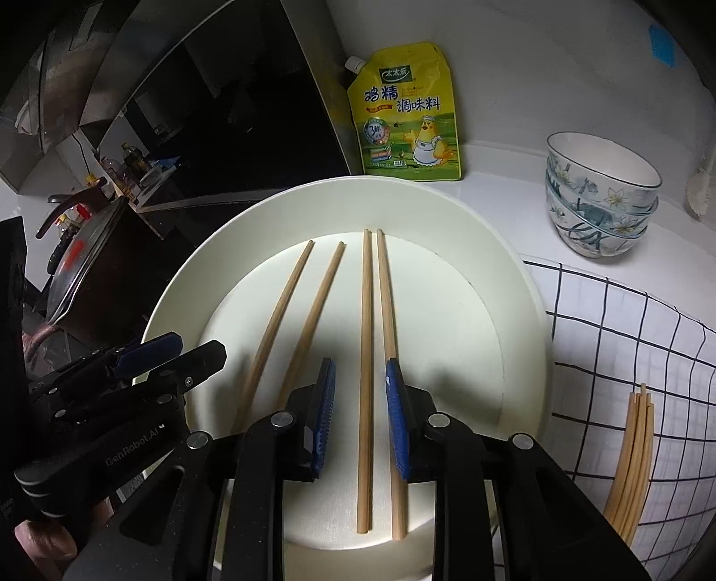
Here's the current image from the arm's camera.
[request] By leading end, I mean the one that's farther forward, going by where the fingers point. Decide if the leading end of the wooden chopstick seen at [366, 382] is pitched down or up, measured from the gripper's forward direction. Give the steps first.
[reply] Ends: upper [367, 229]; lower [363, 533]
Axis, lower to upper (right, down, forward): [0.02, -0.83, 0.56]
Fingers: [0.00, -0.21, 0.98]
Result: up
